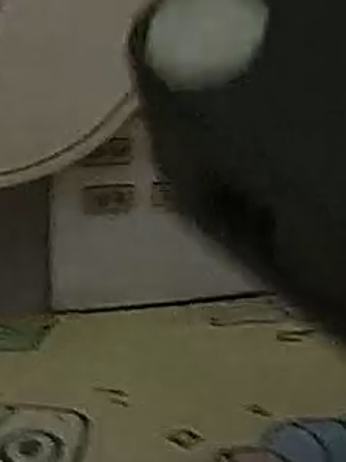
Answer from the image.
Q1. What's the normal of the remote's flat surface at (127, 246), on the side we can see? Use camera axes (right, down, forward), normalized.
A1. (0.21, 0.10, -0.97)

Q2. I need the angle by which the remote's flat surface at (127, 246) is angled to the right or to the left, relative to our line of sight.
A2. right by 9 degrees

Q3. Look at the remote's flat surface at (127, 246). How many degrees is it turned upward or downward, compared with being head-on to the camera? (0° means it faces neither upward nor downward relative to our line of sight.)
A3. down by 7 degrees

